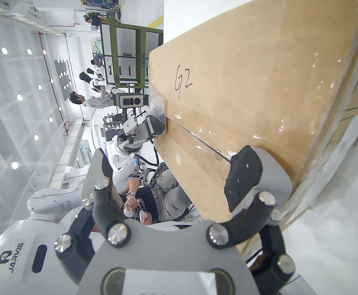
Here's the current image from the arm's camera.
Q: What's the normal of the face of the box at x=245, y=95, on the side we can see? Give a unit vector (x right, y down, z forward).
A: [-0.90, 0.20, -0.38]
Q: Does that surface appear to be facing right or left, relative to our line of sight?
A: left
